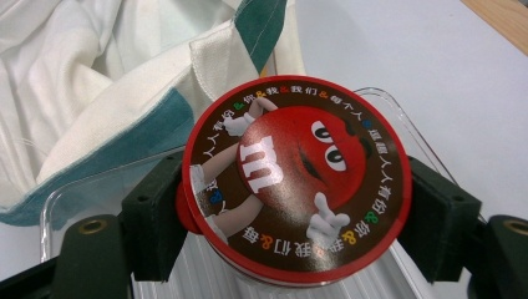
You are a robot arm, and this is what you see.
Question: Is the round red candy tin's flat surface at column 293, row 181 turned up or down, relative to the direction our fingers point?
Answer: Up.

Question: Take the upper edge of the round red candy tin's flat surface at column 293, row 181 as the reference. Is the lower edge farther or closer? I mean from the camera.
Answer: Closer.

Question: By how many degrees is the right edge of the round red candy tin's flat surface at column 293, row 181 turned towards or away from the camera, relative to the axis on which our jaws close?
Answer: Away from the camera by 1°.

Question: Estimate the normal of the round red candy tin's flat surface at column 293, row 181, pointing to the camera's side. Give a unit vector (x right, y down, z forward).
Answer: [0.03, -0.44, -0.90]

